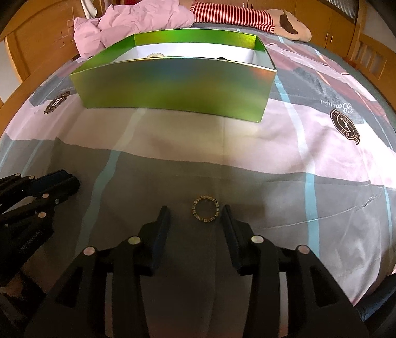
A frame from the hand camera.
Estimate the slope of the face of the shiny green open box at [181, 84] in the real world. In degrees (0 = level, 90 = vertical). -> 90 degrees.
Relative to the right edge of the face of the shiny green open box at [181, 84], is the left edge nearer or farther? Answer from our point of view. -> Farther.
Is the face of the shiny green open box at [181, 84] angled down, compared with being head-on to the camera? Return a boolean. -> True
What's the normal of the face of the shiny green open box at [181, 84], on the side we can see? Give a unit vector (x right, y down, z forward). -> x=-0.21, y=0.84, z=-0.50
